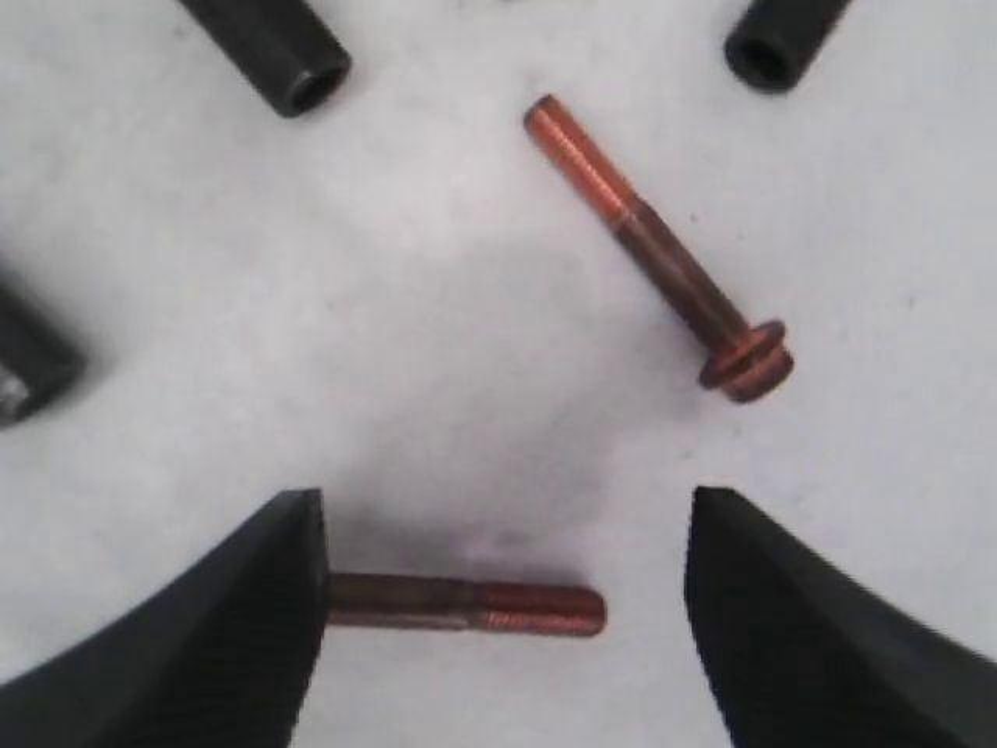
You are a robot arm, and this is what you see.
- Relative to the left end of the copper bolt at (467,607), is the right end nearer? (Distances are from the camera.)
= no
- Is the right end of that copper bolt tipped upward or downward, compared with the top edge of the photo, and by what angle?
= down by 4 degrees
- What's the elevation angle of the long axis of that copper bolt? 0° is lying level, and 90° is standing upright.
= 9 degrees
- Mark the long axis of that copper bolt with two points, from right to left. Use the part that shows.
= (606,615) and (327,598)
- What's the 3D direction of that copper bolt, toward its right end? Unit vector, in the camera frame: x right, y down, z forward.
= [0.91, 0.17, 0.39]
